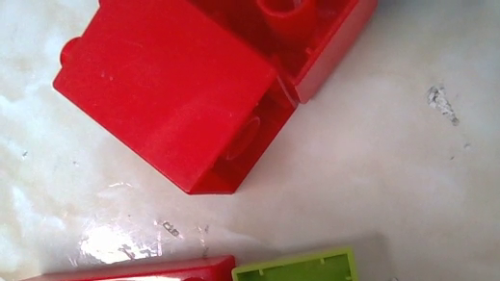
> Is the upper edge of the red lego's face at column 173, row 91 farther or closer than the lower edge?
farther
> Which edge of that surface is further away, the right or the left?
the left edge
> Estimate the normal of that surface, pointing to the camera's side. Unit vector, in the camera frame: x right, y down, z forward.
x=-0.24, y=-0.12, z=-0.96
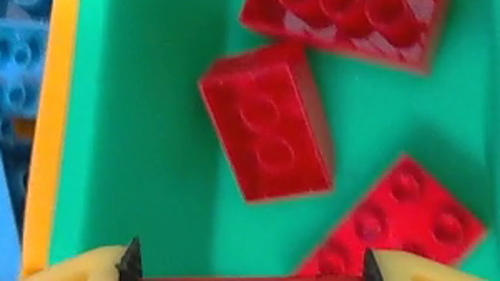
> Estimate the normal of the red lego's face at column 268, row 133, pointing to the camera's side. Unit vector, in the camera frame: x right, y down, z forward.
x=-0.23, y=0.37, z=-0.90
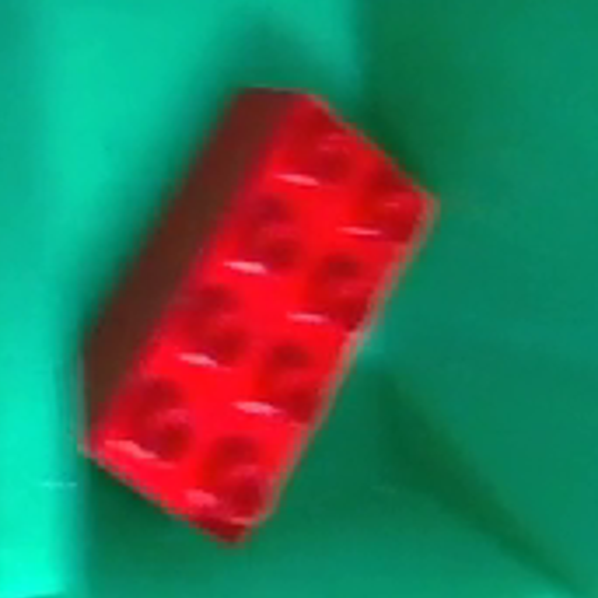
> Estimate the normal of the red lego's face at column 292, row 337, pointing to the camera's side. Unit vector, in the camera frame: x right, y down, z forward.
x=0.51, y=0.12, z=-0.85
